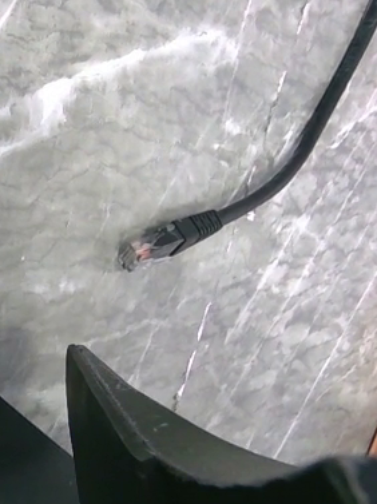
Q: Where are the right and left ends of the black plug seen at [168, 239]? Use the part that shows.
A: [220, 220] and [118, 258]
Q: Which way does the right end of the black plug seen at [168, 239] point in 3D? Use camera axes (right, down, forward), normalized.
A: (0.76, -0.31, 0.57)
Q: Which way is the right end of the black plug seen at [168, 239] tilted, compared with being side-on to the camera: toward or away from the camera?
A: Away.
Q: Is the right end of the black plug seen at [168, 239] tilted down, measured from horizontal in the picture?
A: No.
